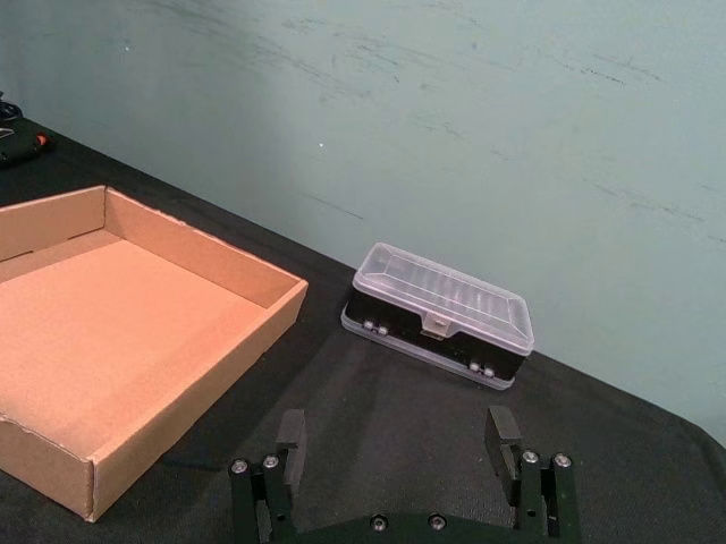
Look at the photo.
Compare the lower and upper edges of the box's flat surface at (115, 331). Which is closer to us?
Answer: Lower
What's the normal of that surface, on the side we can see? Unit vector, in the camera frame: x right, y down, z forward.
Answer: x=0.31, y=-0.84, z=-0.45
